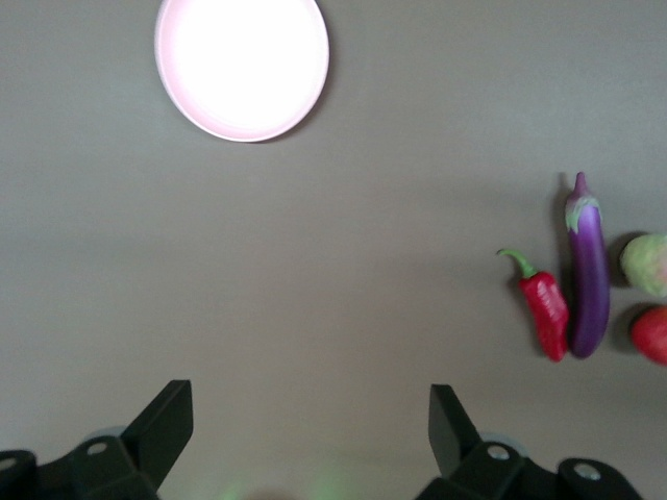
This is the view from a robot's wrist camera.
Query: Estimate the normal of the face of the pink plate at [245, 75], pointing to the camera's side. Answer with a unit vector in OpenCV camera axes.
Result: [-0.07, 0.23, -0.97]
